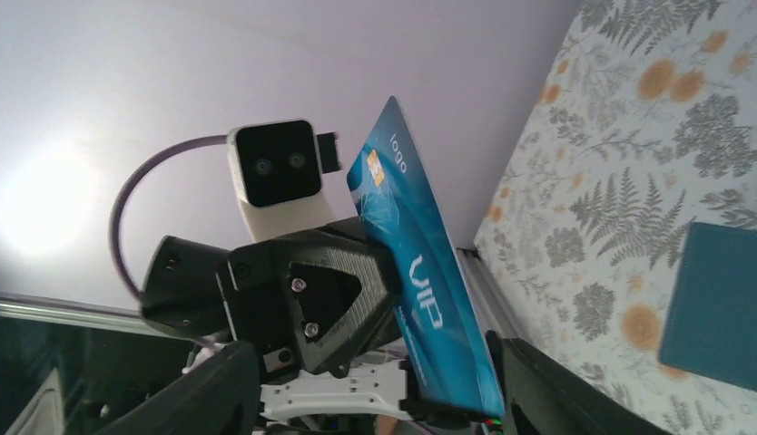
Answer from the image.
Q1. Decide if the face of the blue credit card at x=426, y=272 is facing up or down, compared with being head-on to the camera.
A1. down

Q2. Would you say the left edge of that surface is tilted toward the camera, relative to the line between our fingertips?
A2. no

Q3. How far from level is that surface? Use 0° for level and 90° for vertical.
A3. 25°

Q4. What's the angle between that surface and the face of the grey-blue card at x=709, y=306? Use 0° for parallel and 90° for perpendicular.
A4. 44°

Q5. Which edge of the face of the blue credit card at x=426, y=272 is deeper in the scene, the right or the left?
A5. left

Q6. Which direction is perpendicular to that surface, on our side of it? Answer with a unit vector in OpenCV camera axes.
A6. (-0.88, 0.18, -0.44)

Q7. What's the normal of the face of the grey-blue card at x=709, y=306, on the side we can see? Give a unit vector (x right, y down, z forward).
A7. (-0.38, -0.08, -0.92)

